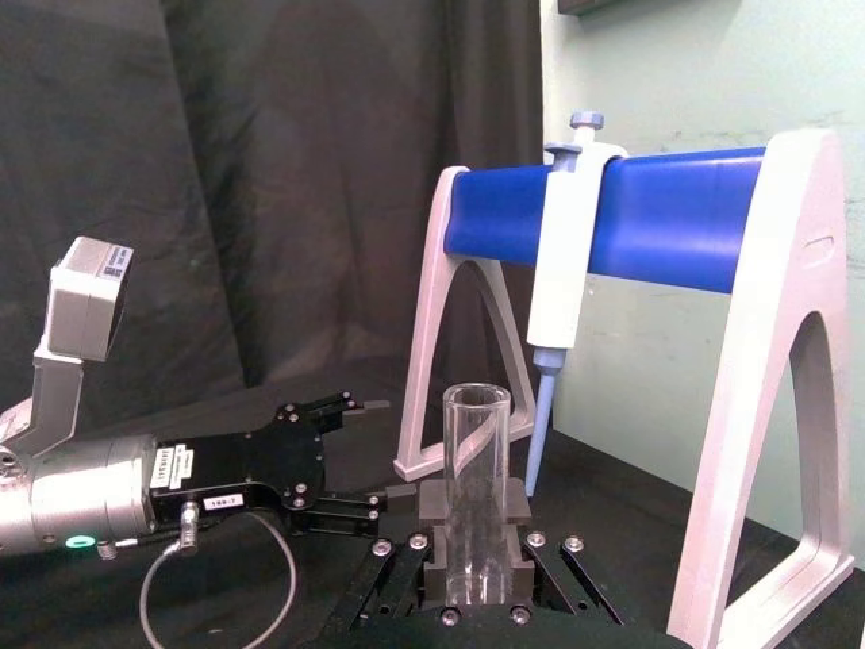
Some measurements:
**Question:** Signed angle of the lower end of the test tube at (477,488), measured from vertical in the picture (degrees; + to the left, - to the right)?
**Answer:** -2

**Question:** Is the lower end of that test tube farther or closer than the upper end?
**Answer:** Farther

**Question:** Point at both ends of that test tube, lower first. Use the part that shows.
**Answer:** (480,605) and (474,383)

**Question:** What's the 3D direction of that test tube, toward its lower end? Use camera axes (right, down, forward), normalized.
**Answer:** x=0.04, y=0.99, z=0.10

